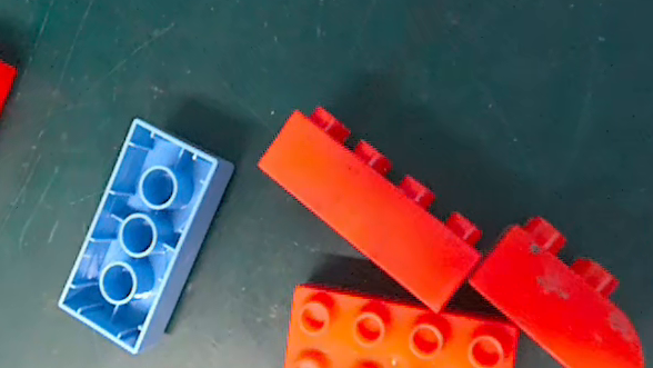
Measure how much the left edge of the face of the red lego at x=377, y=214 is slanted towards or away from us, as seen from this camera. Away by 6°
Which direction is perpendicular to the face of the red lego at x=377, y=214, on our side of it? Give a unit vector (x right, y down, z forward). [-0.17, -0.09, -0.98]
